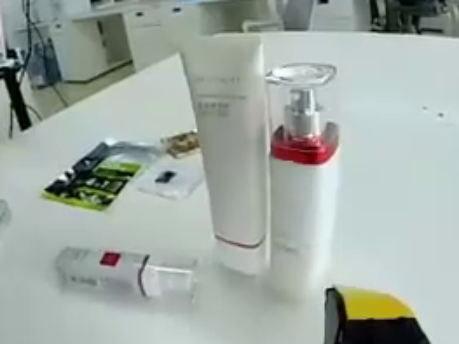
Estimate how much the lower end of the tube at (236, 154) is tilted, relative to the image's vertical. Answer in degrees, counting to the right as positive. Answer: 6
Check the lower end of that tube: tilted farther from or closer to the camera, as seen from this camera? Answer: Farther.
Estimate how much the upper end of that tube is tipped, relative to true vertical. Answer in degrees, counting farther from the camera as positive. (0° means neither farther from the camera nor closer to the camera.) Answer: 4
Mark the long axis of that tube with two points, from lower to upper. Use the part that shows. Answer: (245, 274) and (218, 35)
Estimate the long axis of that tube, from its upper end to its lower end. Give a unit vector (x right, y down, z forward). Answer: (0.11, 0.88, 0.46)
